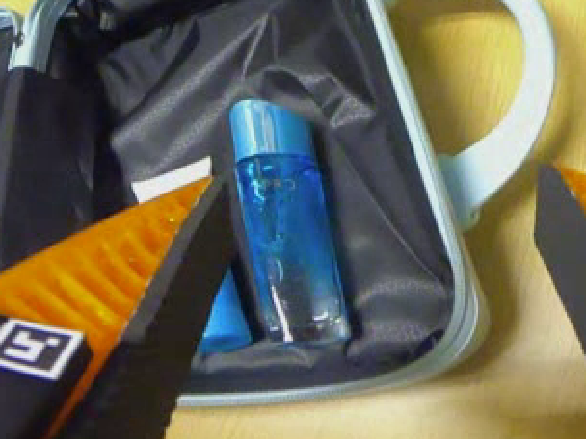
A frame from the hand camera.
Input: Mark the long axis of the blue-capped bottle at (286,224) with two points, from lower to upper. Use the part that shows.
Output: (310,345) and (266,99)
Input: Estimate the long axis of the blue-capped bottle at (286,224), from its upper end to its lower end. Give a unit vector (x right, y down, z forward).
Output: x=0.13, y=0.96, z=-0.23
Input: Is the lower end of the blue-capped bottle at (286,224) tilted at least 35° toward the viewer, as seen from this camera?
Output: No.
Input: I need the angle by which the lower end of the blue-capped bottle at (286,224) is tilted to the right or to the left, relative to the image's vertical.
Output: Right by 10°.
